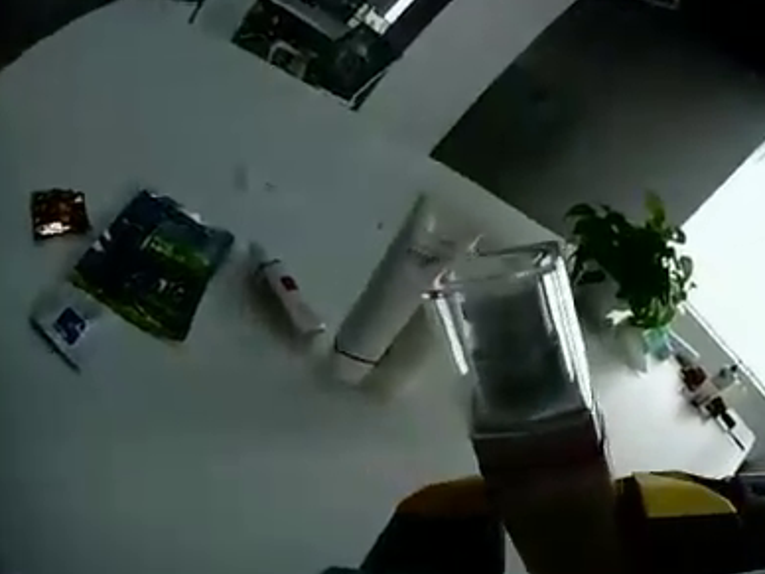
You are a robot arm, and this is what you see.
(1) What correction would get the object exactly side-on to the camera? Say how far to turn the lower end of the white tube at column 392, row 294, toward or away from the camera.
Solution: turn it toward the camera by 30 deg
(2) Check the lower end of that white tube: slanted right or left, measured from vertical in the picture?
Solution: left
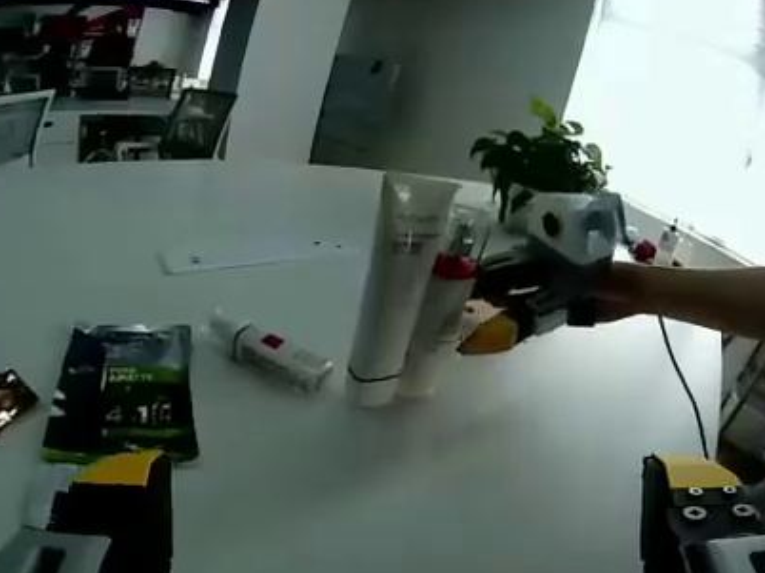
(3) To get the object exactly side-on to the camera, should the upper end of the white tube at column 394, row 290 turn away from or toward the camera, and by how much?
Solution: turn it away from the camera by 25 deg
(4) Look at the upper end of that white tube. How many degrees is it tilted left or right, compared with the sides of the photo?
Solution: right by 14 deg
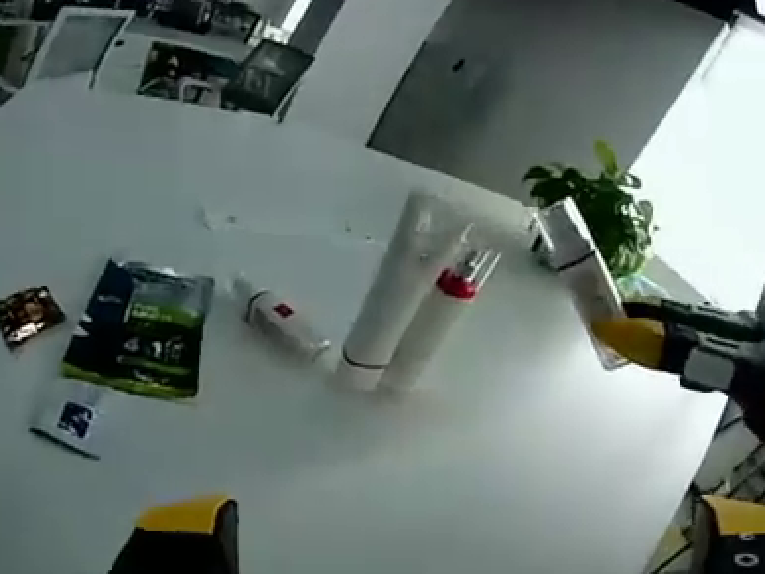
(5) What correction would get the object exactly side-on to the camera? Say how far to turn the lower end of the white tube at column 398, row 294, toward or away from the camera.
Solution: turn it toward the camera by 27 deg
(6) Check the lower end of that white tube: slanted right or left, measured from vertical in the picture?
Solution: left
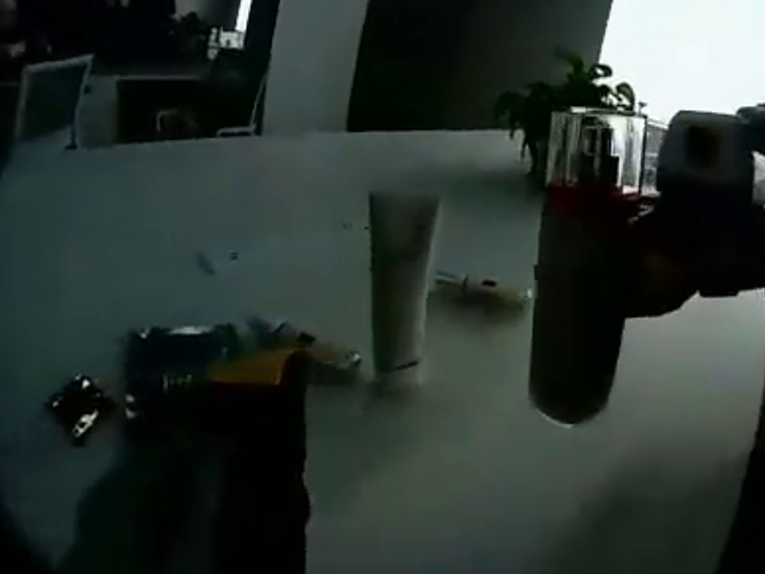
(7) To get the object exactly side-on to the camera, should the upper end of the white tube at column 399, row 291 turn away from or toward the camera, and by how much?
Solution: turn it away from the camera by 33 deg
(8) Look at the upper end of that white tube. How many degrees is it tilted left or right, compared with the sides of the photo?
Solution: right by 3 deg
